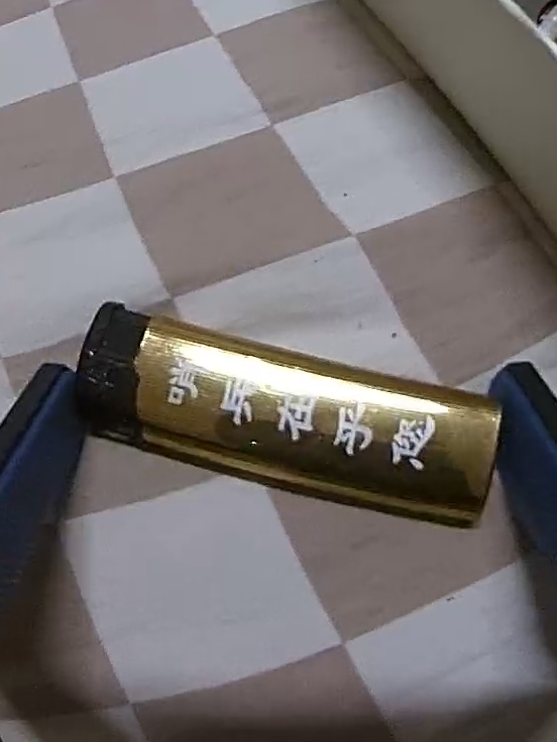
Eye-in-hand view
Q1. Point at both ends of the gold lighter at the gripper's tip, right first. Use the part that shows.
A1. (x=494, y=469) and (x=78, y=361)

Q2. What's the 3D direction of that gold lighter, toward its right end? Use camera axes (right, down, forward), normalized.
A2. (0.96, 0.25, -0.12)

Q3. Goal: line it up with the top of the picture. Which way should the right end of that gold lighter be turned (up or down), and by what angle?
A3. turn it 15° up

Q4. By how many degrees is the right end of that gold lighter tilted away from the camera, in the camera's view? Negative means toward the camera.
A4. -6

